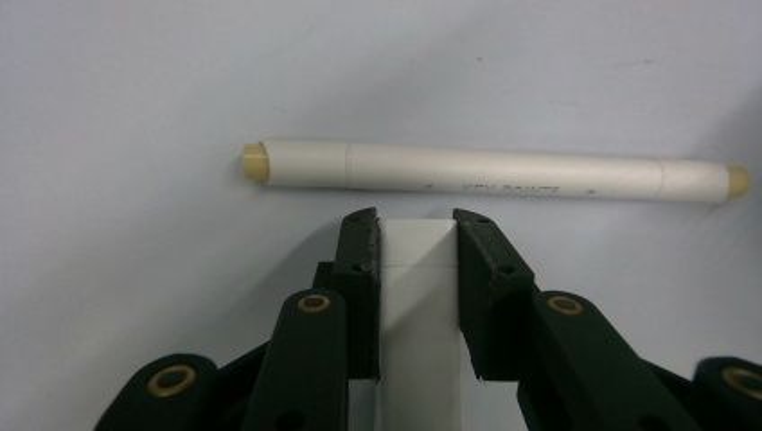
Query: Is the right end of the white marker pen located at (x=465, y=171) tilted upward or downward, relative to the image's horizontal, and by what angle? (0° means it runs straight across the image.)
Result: 3° downward.
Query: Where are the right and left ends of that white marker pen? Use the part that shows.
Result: (x=750, y=185) and (x=243, y=160)
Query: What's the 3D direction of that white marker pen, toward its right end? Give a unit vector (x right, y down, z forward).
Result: (1.00, 0.04, 0.05)
